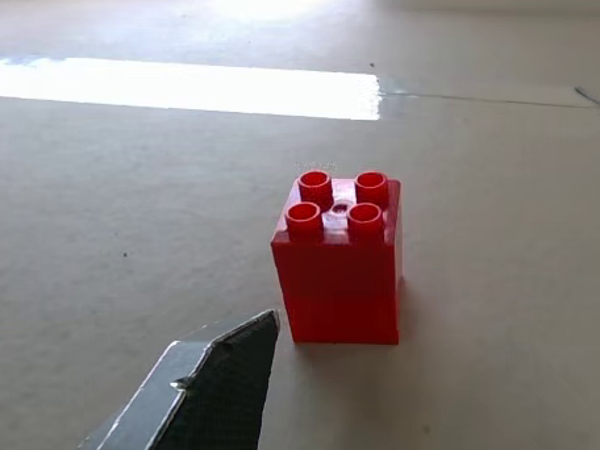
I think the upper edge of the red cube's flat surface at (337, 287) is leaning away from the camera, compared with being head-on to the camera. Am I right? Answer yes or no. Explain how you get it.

Normal (right, down, forward): [-0.23, 0.51, -0.83]
Result: No

